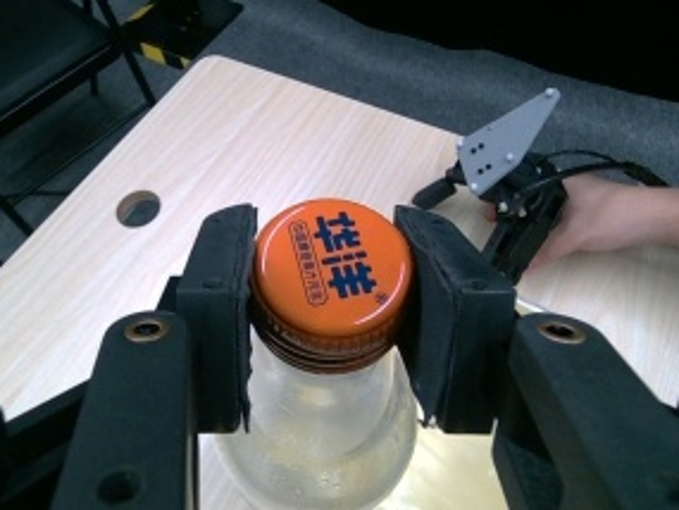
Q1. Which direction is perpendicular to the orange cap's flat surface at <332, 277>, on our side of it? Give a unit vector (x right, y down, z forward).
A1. (0.08, -0.53, -0.84)

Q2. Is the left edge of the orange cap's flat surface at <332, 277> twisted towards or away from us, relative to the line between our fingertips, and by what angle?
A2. 1 degree away from us

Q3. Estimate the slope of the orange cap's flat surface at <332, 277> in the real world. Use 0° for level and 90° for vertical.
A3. 5 degrees

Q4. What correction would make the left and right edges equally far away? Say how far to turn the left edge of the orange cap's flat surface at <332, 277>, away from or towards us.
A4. turn it 5 degrees away from us

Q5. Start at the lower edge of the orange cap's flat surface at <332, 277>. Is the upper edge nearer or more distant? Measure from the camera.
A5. more distant

